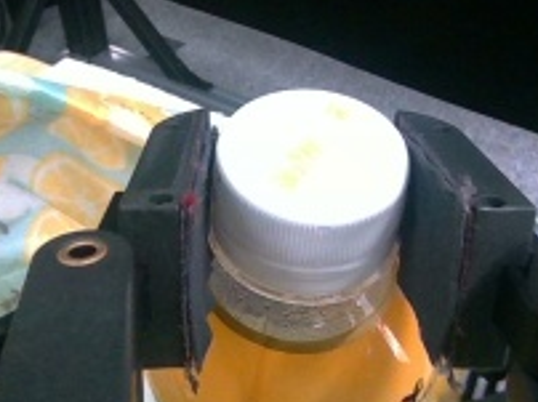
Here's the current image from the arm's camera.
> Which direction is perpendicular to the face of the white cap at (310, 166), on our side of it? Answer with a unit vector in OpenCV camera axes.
[0.05, -0.62, -0.78]
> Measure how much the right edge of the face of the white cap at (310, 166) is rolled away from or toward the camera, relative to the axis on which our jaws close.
Away by 1°.
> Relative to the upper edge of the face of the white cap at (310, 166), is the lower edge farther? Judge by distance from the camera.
No.
